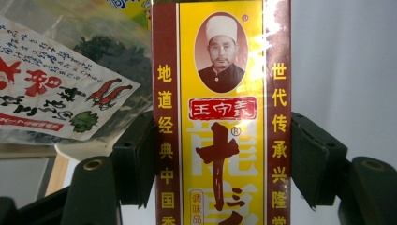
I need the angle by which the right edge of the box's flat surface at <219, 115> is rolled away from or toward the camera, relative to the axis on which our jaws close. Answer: 3 degrees toward
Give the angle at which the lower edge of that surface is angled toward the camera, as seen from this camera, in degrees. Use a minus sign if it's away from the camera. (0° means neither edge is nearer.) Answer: -2
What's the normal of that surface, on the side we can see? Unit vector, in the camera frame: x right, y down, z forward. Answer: (-0.06, 0.03, -1.00)
